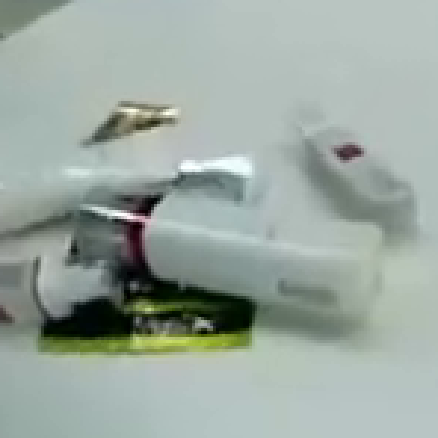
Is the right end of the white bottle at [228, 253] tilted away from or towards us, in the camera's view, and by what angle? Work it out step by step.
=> Ends: right [379, 283]; left [79, 218]
Axis, left to right (right, down, forward): (0.89, 0.17, -0.41)
Result: Towards by 24 deg.
